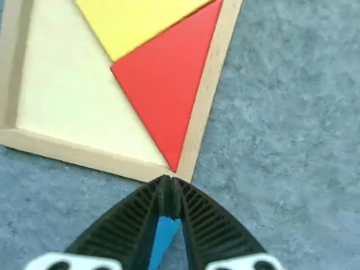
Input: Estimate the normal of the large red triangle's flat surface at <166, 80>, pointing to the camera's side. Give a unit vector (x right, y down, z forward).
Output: (-0.08, 0.17, -0.98)
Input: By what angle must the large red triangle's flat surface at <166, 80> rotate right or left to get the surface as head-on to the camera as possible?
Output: turn it right by 7°
